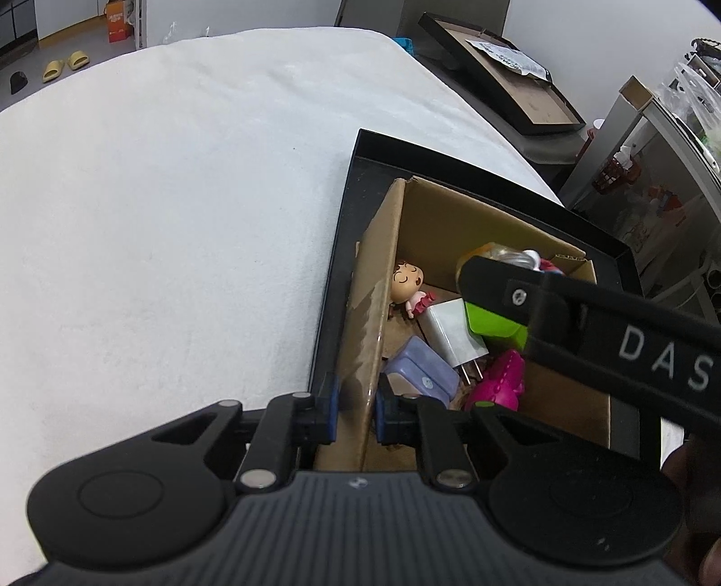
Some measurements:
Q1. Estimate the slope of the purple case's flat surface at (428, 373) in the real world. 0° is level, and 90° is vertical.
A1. 22 degrees

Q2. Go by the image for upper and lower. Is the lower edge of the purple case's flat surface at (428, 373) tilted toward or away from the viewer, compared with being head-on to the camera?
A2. Toward the viewer

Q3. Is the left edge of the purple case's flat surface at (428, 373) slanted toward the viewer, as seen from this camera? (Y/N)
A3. Y

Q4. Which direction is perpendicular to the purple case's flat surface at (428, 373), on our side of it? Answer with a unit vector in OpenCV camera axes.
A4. (0.44, -0.67, -0.59)

